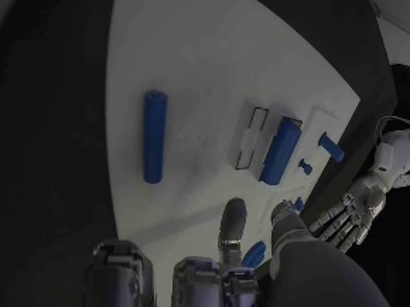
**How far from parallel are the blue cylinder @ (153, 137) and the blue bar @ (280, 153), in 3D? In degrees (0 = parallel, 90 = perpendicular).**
2°

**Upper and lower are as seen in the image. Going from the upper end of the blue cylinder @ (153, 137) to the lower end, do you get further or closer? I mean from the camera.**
further

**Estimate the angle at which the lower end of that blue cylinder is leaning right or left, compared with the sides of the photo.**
left by 3°

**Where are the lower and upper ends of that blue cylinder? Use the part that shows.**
(152, 183) and (156, 91)

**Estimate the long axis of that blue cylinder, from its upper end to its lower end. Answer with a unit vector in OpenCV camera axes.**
x=-0.18, y=0.87, z=0.45

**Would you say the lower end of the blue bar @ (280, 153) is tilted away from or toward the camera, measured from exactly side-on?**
away

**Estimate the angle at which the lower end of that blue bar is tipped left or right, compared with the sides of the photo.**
left by 22°

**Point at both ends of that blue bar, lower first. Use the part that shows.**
(267, 184) and (292, 121)

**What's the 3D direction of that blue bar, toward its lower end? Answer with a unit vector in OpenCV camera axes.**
x=-0.21, y=0.87, z=0.45

